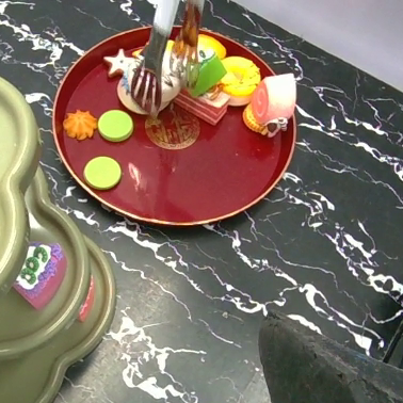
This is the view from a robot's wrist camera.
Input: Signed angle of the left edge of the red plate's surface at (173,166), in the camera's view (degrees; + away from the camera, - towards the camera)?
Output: -7
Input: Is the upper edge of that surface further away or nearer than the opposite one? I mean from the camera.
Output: Further away
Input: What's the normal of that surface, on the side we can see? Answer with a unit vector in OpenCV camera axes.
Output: (0.16, -0.47, -0.87)
